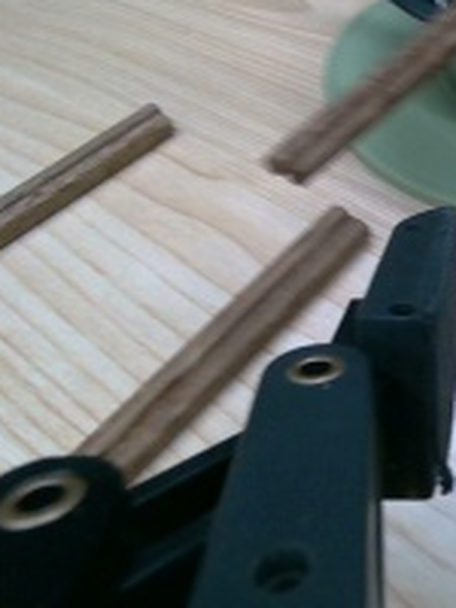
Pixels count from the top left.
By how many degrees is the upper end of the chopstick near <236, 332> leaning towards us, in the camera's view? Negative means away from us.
-18
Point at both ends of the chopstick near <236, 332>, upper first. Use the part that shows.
<353, 216> and <100, 469>
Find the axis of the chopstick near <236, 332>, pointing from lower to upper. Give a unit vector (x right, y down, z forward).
[0.66, -0.68, 0.31]
